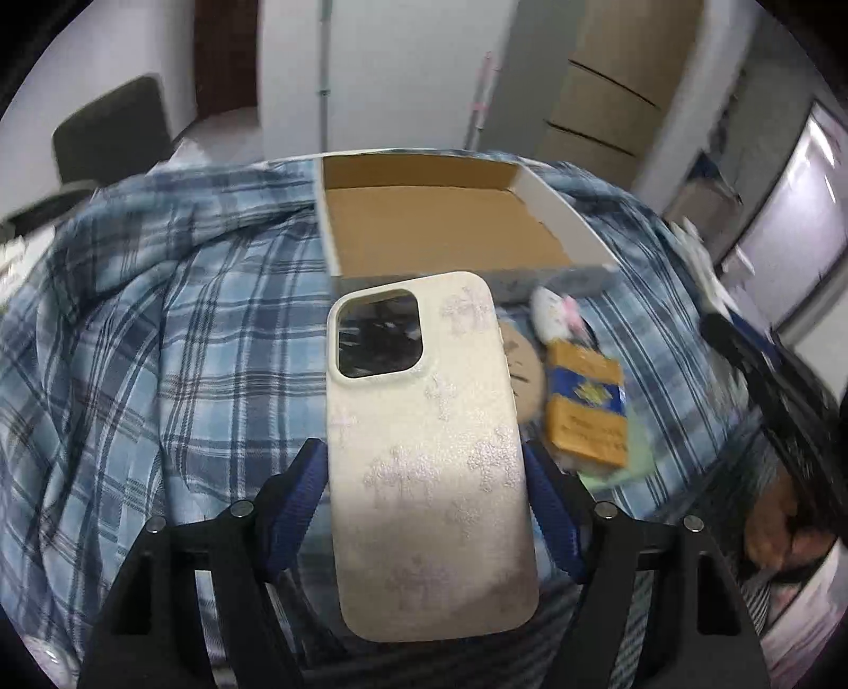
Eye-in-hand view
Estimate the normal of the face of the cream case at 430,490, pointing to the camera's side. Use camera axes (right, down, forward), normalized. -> [-0.10, -0.48, -0.87]
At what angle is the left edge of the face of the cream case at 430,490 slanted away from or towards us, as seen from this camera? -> 5 deg away
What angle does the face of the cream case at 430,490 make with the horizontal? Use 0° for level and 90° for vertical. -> 16 deg
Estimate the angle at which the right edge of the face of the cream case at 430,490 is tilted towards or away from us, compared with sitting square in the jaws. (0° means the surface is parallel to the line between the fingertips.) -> 7 deg towards
